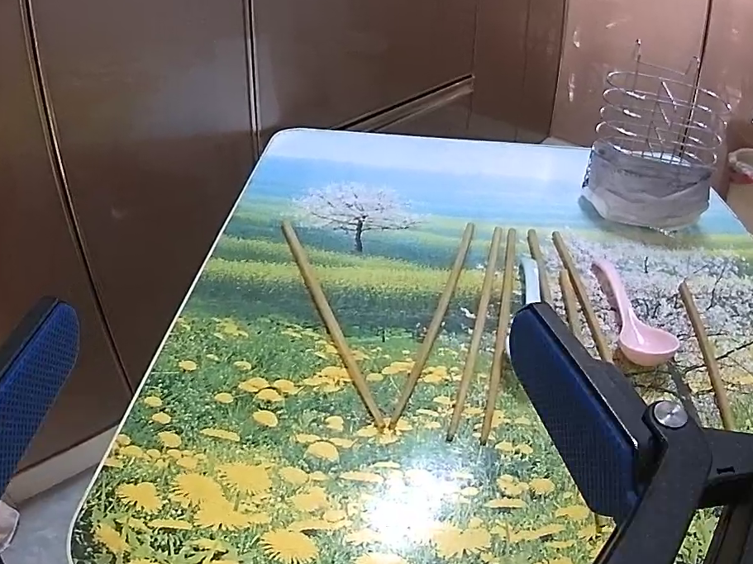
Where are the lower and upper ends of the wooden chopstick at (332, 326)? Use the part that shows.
(382, 429) and (283, 221)
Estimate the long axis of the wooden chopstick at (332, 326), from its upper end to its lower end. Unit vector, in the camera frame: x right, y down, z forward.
(0.39, 0.62, -0.68)
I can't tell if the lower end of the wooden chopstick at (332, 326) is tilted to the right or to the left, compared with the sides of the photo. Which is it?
To the right.
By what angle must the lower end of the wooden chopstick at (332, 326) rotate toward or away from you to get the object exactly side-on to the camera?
Turn it away from me by 44°.
